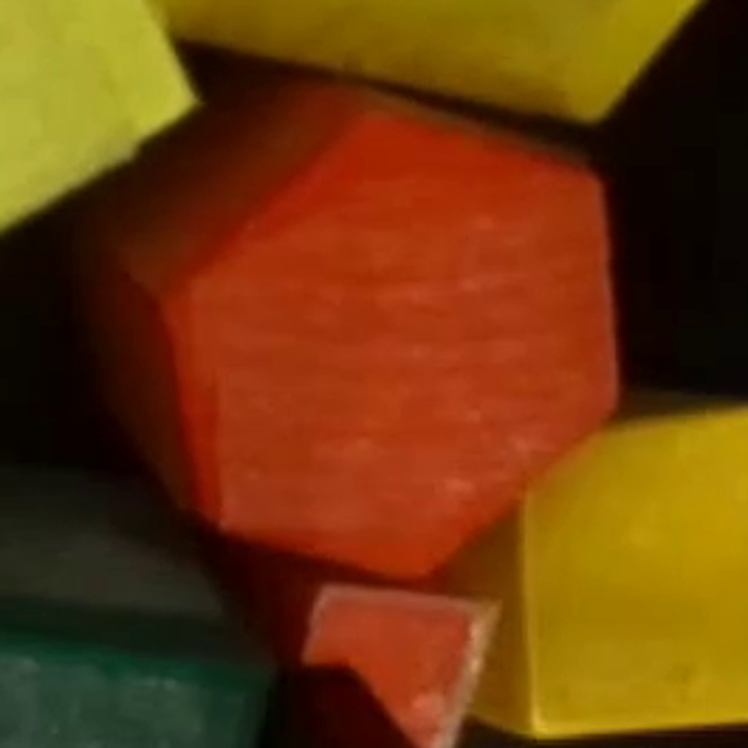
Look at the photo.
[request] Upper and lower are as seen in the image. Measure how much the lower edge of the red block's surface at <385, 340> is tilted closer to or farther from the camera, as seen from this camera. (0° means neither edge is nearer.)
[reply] 21 deg farther from the camera
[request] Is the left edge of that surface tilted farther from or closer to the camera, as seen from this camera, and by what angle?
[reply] 20 deg closer to the camera
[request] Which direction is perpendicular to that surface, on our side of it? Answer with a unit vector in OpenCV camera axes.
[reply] [0.32, 0.36, -0.88]
